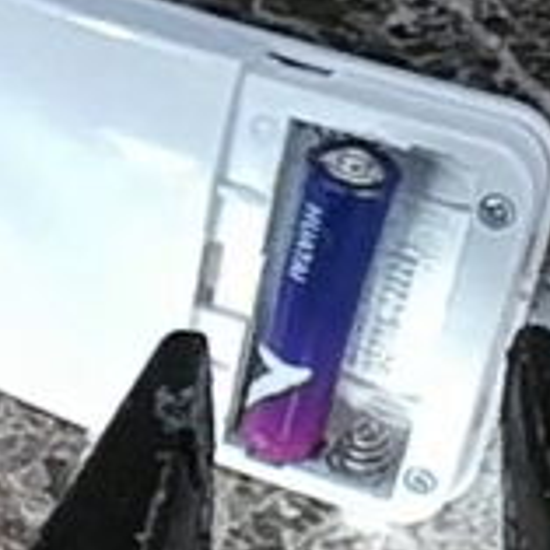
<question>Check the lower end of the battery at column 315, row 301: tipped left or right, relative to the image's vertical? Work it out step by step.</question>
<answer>Ends: lower column 272, row 461; upper column 356, row 140
Result: Left</answer>
